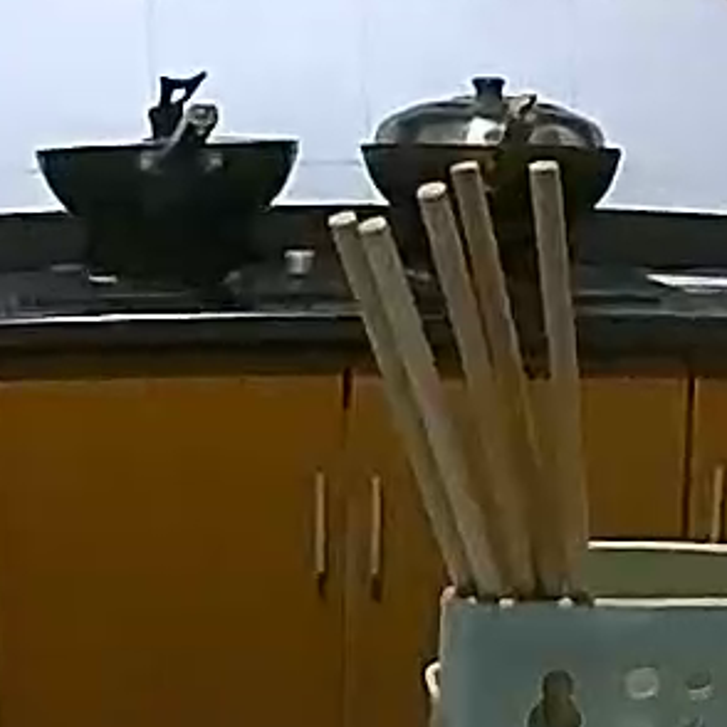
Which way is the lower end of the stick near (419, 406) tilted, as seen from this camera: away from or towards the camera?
away
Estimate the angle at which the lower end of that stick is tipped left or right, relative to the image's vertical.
right by 18 deg
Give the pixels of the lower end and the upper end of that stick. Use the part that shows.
(478, 598) and (356, 216)
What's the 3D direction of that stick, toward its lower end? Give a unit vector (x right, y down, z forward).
(0.28, 0.82, 0.50)
